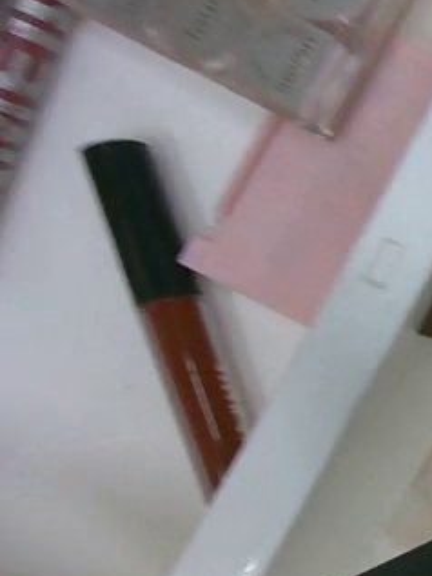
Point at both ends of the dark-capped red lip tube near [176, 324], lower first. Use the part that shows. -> [233, 491] and [112, 142]
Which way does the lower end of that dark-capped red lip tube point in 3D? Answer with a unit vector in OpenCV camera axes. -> x=0.24, y=0.96, z=-0.15
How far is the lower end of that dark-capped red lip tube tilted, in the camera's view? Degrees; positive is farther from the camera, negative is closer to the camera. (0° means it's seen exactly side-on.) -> -7
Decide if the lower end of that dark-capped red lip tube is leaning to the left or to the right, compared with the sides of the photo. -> To the right
